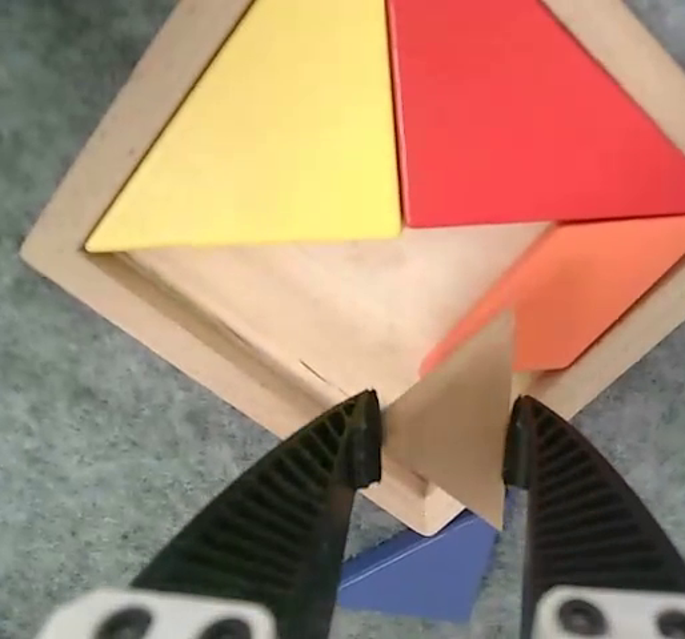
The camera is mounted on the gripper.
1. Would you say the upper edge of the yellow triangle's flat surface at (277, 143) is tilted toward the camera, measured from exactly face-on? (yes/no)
yes
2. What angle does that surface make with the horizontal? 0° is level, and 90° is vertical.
2 degrees
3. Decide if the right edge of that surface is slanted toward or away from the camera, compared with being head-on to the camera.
toward the camera
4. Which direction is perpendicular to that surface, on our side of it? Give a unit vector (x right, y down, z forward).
(-0.14, 0.41, -0.90)
